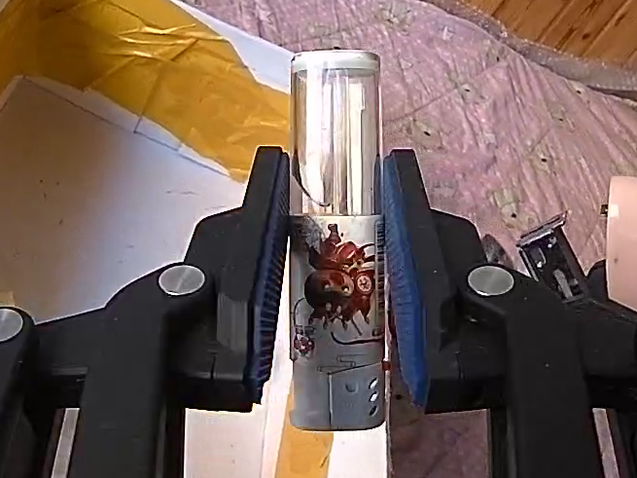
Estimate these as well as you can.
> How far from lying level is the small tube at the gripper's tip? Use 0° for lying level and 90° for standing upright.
33 deg
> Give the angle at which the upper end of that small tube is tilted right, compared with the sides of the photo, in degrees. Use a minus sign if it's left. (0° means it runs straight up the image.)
0
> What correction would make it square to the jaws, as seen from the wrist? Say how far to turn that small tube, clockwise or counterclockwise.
Turn it clockwise by 1 deg
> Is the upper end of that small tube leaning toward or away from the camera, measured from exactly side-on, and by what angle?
Toward by 4 deg
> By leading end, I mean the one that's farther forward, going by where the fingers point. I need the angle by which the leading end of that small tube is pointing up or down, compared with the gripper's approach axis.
Up by 56 deg
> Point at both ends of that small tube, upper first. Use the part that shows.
(x=335, y=51) and (x=337, y=430)
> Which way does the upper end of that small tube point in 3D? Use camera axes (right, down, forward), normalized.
[0.00, -1.00, -0.06]
